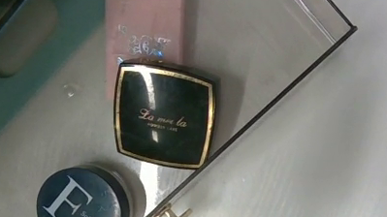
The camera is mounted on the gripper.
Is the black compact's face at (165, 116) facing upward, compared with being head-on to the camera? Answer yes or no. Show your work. Normal (right, down, forward): x=-0.24, y=0.23, z=-0.94
Result: no
